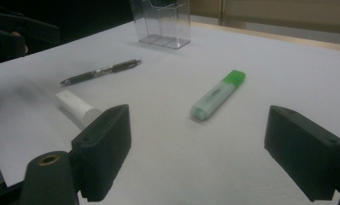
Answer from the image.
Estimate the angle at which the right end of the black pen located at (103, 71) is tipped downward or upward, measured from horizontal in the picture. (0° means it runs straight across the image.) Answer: Up by 16 degrees.
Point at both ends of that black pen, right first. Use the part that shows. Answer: (141, 61) and (60, 84)
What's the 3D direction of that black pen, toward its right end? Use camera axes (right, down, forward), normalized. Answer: (0.90, -0.34, 0.28)
